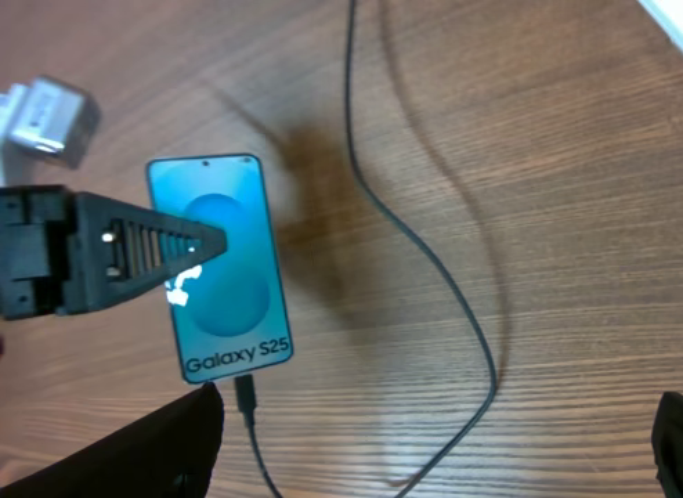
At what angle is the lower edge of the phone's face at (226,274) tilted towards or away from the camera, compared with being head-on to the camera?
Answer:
Towards by 1°
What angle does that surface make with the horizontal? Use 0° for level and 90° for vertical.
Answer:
46°
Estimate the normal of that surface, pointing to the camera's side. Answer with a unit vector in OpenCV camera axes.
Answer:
(0.18, -0.07, -0.98)
